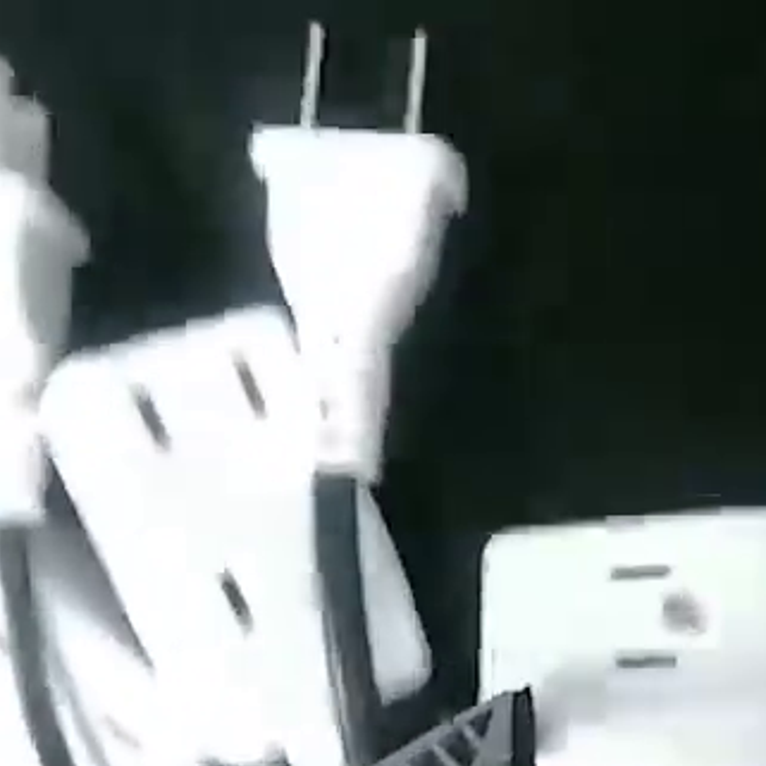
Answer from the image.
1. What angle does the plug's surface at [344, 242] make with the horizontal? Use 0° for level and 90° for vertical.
8°.
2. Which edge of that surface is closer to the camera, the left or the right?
Right.
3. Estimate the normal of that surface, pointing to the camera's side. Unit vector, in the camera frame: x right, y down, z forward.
x=-0.16, y=0.00, z=-0.99
